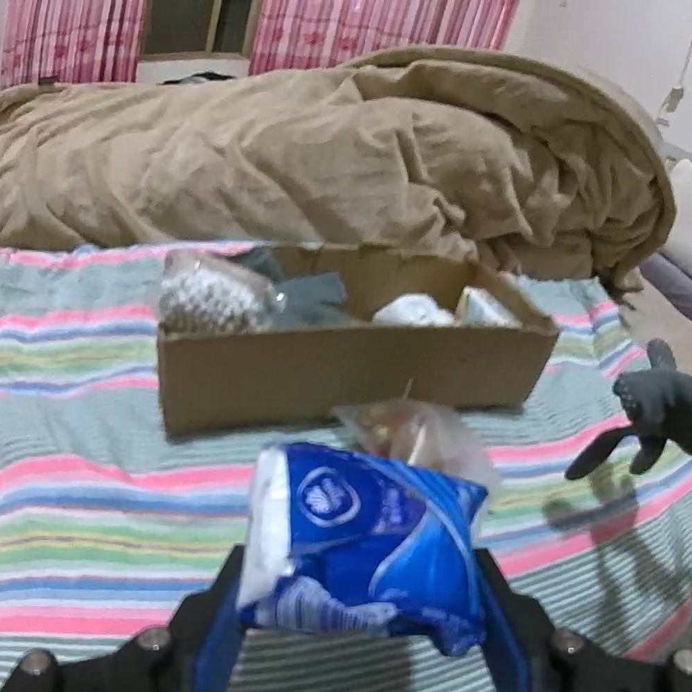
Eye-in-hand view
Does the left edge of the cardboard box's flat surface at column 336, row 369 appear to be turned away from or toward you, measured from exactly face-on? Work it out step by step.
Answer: Normal (right, down, forward): x=0.27, y=0.60, z=-0.75
Result: toward
